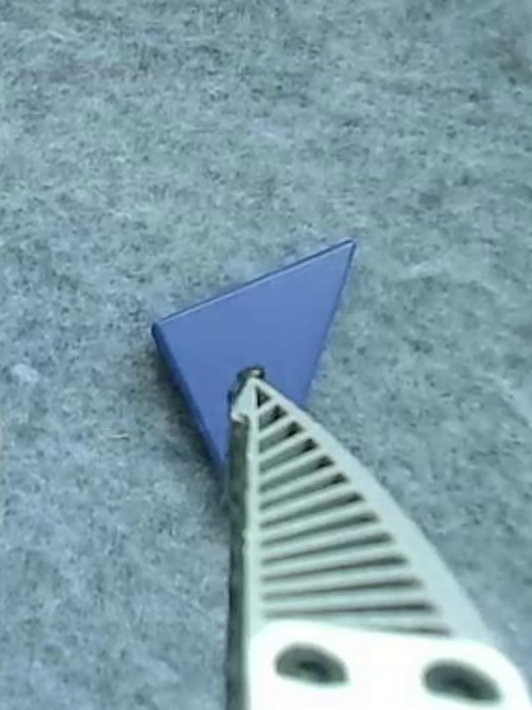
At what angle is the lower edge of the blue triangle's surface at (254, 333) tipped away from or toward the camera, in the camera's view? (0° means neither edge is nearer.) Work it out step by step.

Normal (right, down, forward): [0.20, -0.23, -0.95]
Result: Toward the camera by 15°

